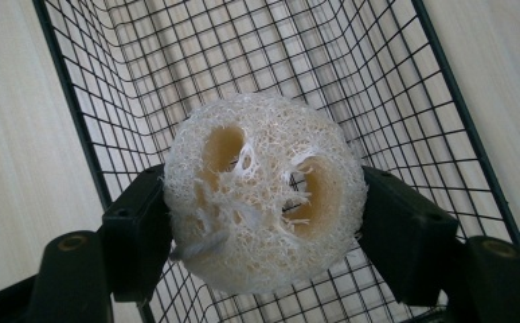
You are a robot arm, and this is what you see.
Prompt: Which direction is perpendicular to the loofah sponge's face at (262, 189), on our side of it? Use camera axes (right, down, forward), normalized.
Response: [0.16, -0.17, -0.97]

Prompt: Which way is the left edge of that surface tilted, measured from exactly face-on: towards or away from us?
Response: towards

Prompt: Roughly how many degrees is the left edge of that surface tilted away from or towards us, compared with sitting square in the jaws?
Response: towards by 4 degrees

